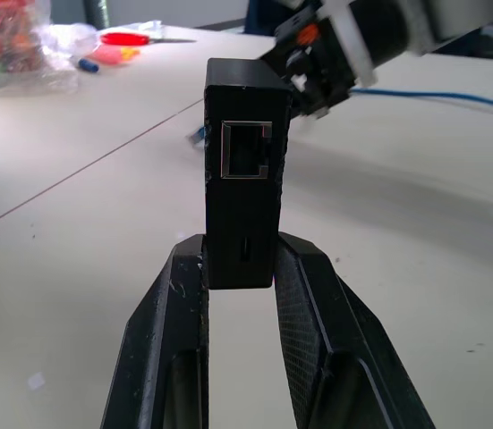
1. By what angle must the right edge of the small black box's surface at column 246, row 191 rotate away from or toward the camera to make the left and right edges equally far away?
Turn it 8° toward the camera.
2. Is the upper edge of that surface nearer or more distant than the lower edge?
Nearer.
